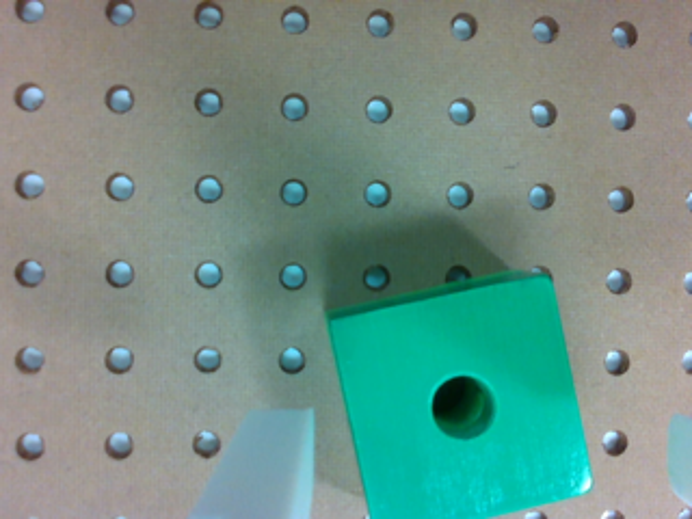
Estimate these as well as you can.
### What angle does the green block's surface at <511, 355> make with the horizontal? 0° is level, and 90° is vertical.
0 deg

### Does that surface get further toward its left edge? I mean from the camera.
no

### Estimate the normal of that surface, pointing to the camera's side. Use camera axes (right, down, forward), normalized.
(0.08, 0.03, -1.00)

